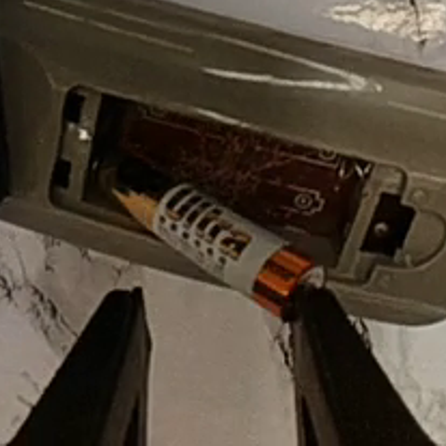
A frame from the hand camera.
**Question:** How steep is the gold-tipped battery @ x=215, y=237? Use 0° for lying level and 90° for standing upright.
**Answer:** 14°.

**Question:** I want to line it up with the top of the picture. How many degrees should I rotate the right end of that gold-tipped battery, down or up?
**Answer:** Turn it up by 30°.

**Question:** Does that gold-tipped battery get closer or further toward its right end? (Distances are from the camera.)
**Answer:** Closer.

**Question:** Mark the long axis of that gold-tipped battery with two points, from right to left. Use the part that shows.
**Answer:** x=316, y=292 and x=115, y=177

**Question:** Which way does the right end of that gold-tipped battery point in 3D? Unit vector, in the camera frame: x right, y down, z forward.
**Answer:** (0.78, 0.45, -0.43)

